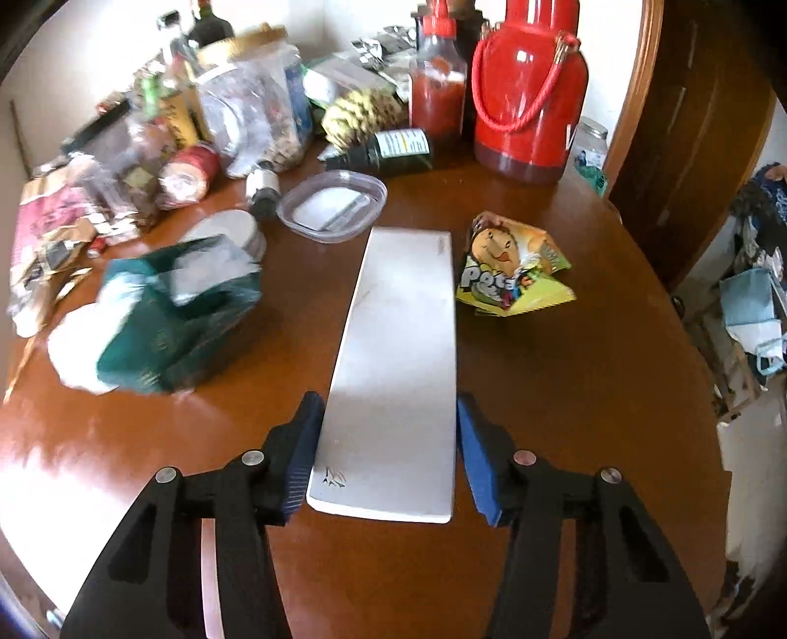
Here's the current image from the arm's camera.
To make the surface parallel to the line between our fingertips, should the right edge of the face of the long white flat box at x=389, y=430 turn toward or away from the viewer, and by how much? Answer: turn it 2 deg away from the viewer
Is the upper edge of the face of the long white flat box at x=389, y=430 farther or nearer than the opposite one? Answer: farther
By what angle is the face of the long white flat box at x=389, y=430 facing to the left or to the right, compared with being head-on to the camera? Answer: 1 deg left
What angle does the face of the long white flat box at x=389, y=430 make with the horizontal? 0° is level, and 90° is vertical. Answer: 8 deg
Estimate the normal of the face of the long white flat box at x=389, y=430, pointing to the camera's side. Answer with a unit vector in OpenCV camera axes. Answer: x=-0.01, y=-0.66, z=-0.76
